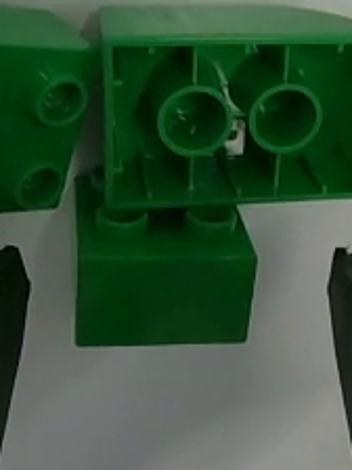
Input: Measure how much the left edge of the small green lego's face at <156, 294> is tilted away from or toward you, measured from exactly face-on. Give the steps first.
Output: Normal (right, down, forward): x=0.12, y=0.54, z=-0.83
Result: 7° toward
